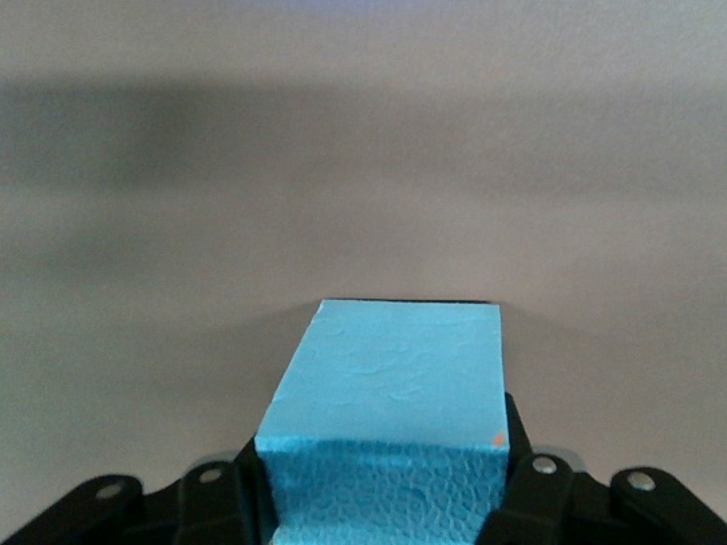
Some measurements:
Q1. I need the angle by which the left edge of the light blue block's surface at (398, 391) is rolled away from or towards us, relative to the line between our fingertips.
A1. Towards us by 1°

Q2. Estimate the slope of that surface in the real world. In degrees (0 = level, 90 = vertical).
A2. 90°

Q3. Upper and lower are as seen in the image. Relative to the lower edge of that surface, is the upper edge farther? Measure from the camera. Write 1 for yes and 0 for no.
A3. 1

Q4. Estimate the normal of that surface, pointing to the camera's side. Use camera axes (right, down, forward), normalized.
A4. x=-0.04, y=-0.88, z=-0.47

